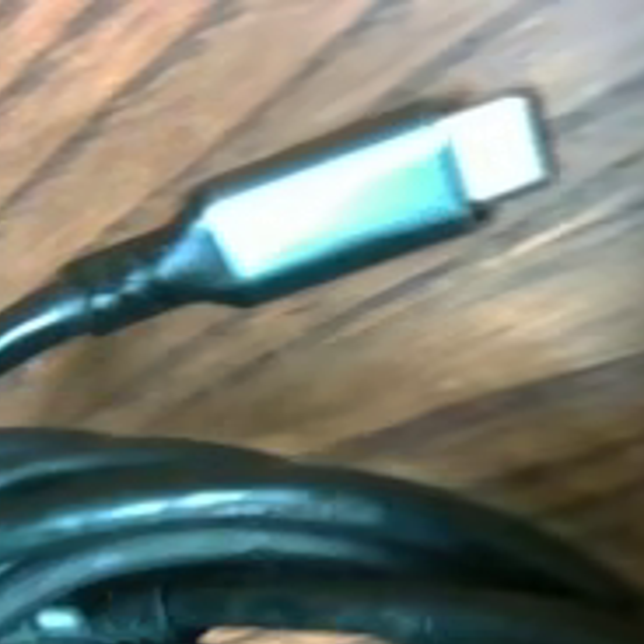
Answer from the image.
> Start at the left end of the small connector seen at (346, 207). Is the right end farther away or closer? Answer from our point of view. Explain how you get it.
Ends: right (545, 136); left (150, 278)
Axis, left to right (right, down, forward): (0.84, -0.26, -0.47)
Result: closer
